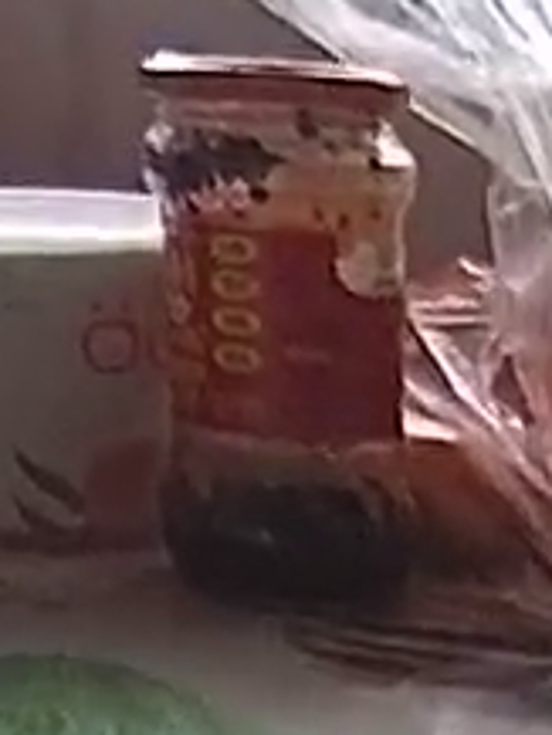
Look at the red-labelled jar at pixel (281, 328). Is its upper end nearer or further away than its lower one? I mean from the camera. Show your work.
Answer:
Ends: upper (269, 58); lower (281, 601)
Axis, lower to upper (right, down, forward): (0.03, -0.99, -0.16)
Result: Nearer
